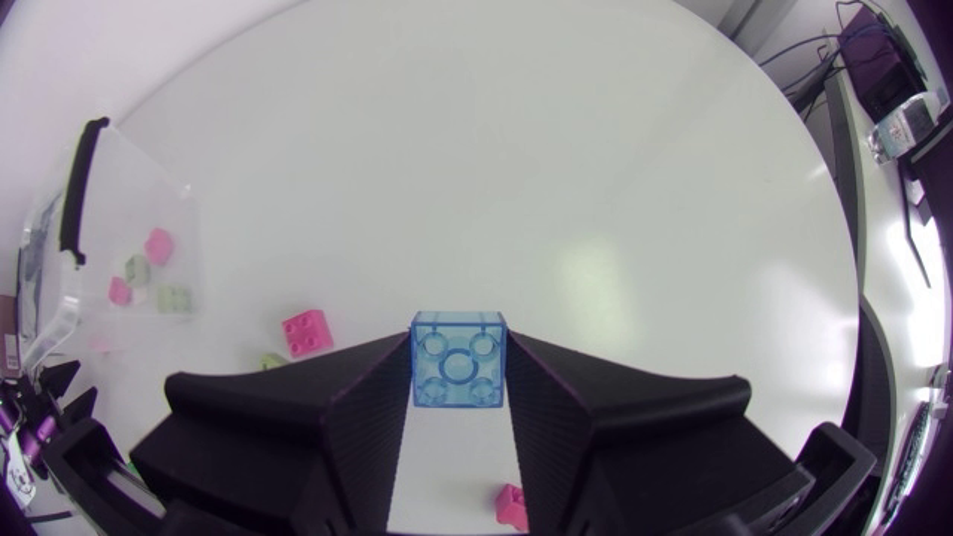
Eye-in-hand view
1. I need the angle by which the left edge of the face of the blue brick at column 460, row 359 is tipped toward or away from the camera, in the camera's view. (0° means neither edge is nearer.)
Away by 3°
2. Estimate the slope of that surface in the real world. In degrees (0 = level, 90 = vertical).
8°
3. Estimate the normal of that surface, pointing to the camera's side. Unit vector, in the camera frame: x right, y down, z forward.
x=-0.01, y=-0.03, z=-1.00
